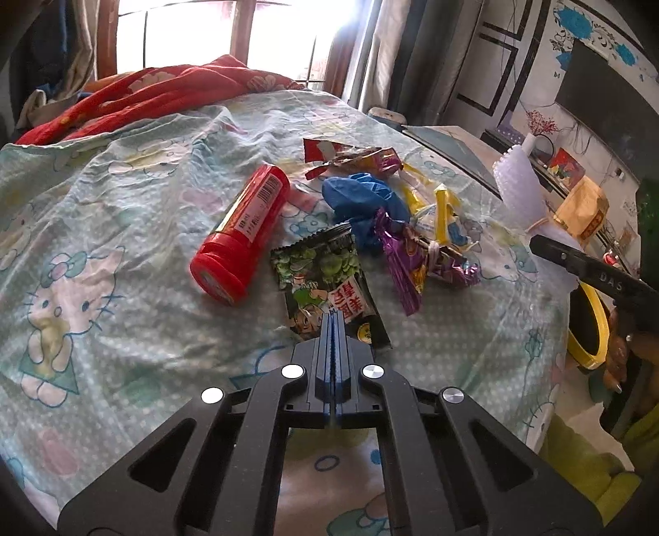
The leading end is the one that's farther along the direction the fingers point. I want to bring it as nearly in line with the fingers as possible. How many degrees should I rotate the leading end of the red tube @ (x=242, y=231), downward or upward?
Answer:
Turn it 34° down.
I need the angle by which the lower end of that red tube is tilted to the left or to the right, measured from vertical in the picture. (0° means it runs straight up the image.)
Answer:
29° left.
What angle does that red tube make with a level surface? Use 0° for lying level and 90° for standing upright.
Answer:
1°.
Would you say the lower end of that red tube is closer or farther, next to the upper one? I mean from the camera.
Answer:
Closer.
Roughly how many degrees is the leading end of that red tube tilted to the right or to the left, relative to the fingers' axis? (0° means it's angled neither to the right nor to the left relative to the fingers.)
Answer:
11° right.
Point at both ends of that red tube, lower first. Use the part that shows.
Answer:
(x=208, y=296) and (x=280, y=168)
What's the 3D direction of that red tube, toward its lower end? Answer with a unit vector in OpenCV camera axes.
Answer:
[-0.16, 0.76, -0.63]
